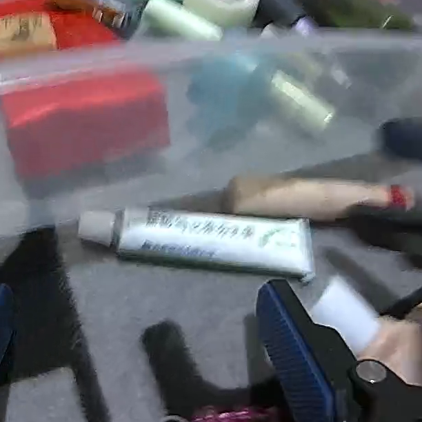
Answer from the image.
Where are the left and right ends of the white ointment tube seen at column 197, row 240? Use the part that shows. column 78, row 226 and column 316, row 250
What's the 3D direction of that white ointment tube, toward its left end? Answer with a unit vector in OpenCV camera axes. [-0.95, -0.11, -0.29]
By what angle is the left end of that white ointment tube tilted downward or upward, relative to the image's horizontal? Up by 6°.
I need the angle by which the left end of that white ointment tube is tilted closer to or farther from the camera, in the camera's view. Closer by 17°.
